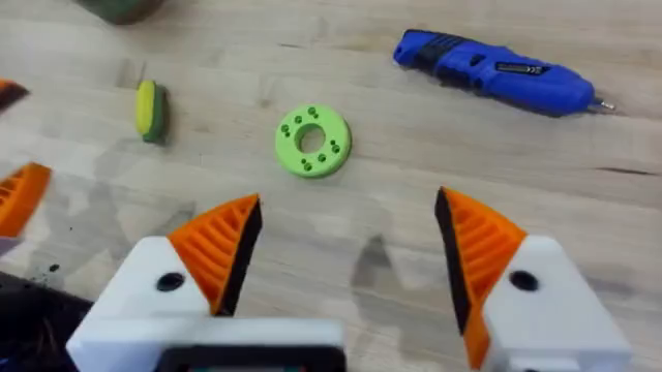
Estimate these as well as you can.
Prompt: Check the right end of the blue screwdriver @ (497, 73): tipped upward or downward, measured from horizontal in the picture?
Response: downward

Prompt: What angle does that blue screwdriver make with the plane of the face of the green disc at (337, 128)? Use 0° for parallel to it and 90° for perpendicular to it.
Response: 1°

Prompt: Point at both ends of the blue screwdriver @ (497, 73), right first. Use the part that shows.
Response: (614, 110) and (397, 42)

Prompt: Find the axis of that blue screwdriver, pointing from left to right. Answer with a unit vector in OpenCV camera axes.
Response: x=0.85, y=0.41, z=-0.33

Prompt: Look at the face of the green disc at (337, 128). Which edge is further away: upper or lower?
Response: the upper edge

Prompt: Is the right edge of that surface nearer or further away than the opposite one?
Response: nearer

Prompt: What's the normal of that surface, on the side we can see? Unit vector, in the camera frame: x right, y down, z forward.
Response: x=-0.24, y=-0.19, z=-0.95

